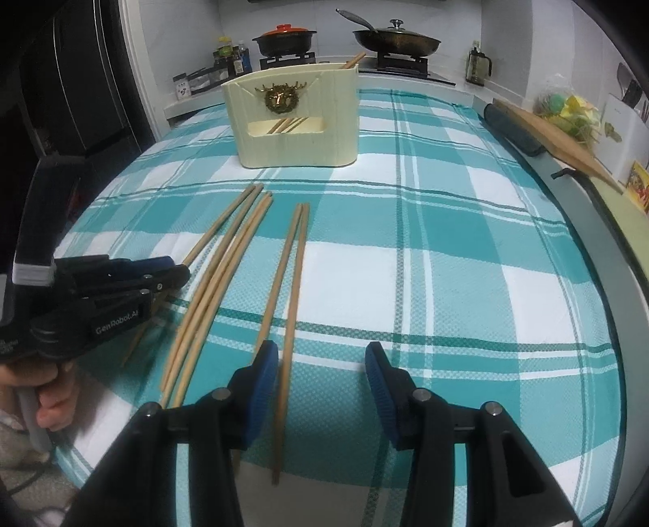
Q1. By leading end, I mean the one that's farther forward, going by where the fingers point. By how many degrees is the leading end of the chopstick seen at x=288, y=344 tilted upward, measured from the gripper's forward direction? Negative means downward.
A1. 39

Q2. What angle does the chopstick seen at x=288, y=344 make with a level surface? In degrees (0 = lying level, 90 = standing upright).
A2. 0 degrees.

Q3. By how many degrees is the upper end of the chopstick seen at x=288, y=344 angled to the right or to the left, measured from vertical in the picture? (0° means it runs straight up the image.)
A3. Right by 7 degrees.

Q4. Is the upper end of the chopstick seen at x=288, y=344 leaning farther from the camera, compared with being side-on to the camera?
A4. Yep.

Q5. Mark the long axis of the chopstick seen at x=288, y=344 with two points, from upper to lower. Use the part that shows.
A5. x=307, y=202 and x=275, y=484

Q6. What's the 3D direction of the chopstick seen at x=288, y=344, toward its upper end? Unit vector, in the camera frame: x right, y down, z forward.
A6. (0.04, -0.77, 0.64)

